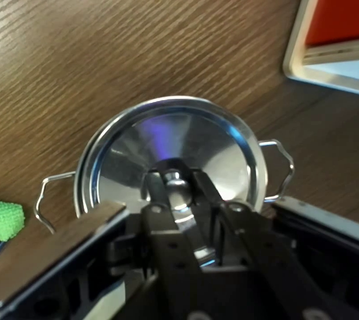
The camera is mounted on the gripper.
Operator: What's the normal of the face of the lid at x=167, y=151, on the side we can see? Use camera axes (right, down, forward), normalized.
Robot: x=0.18, y=0.28, z=-0.94
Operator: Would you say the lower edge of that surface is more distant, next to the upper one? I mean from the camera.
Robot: Yes.
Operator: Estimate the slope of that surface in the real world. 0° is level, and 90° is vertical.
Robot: 2°.
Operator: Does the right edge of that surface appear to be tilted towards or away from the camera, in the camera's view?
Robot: Away.
